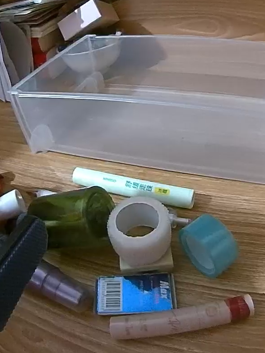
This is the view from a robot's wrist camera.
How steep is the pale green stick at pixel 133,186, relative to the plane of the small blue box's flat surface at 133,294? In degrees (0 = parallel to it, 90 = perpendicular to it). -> 2°
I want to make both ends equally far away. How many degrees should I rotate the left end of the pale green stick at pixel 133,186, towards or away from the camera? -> turn it 23° towards the camera
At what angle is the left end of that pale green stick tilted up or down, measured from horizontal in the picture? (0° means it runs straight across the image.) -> 12° up
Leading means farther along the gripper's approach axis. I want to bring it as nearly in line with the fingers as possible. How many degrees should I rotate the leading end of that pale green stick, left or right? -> turn it 71° right
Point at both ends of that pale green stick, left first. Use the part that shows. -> 72,172 and 194,199
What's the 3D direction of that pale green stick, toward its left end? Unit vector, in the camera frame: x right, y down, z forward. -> x=-0.90, y=-0.18, z=0.39
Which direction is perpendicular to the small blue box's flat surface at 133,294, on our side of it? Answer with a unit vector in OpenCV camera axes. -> x=-0.13, y=-0.69, z=-0.71
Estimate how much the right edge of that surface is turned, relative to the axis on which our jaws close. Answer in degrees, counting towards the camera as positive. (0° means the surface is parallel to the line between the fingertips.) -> 3
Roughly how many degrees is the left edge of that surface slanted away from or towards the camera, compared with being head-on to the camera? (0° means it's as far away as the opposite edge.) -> 9° away from the camera
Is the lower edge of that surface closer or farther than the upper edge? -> closer
